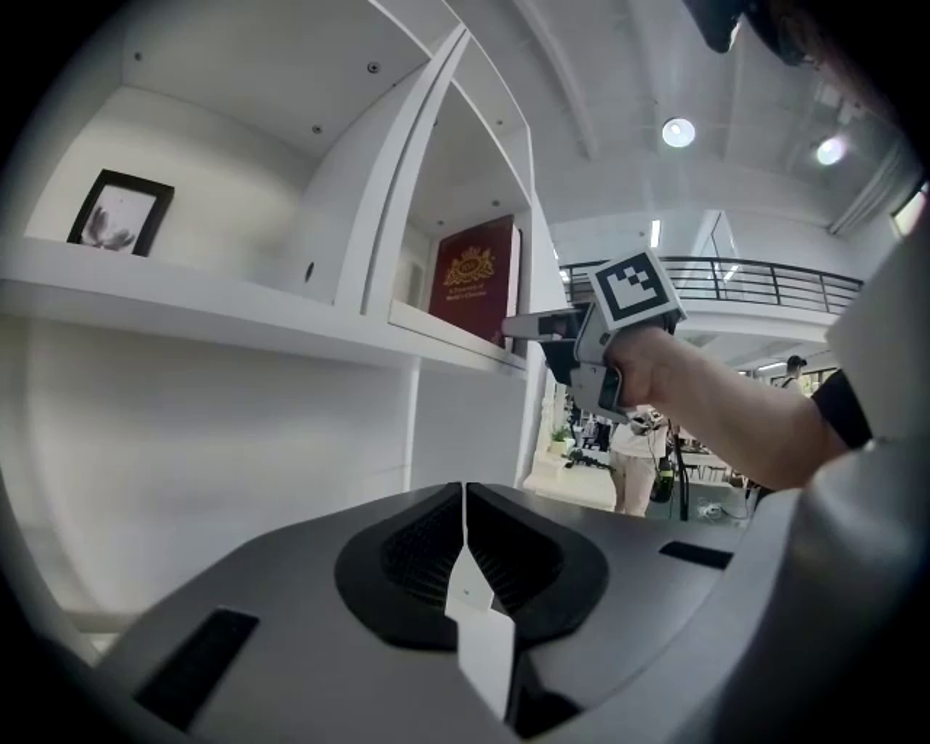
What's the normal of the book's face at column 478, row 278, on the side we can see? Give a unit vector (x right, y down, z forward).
[-0.55, -0.12, -0.83]
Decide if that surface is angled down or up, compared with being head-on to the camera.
up
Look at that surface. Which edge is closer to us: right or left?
the right edge
